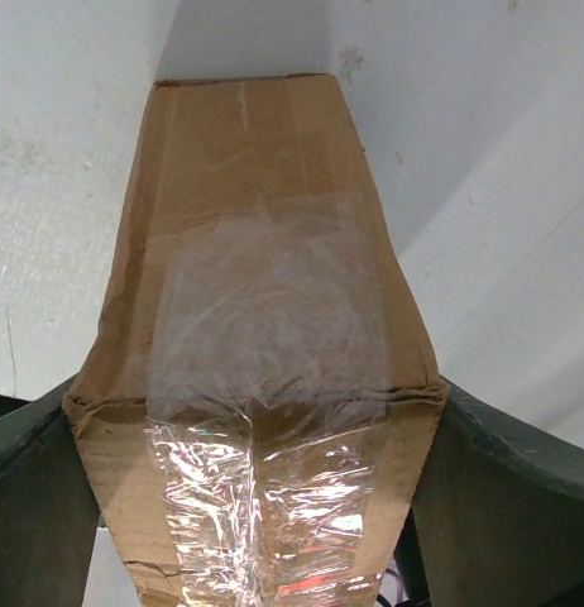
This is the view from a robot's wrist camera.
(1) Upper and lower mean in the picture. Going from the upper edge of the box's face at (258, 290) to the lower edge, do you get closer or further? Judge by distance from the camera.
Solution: Closer
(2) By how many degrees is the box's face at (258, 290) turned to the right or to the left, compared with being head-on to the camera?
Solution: 0°
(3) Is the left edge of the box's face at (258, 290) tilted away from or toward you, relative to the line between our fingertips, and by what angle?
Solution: 1° toward
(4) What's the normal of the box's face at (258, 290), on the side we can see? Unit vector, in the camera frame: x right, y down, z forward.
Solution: [0.04, -0.72, -0.69]
